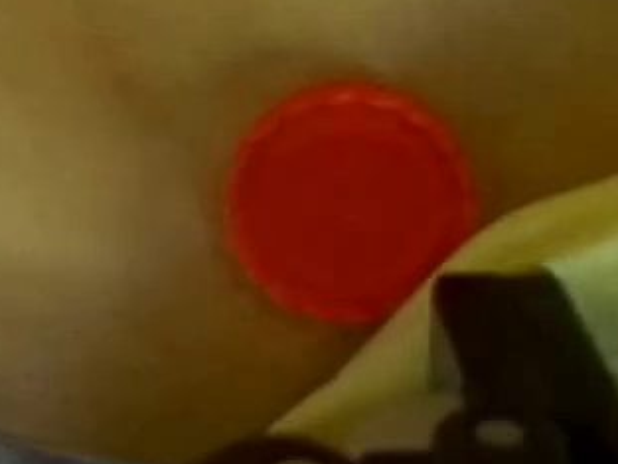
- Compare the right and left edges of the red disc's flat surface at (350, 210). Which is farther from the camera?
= Left.
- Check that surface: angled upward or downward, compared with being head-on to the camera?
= Down.
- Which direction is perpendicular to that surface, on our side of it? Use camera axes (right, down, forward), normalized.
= x=-0.16, y=0.36, z=-0.92
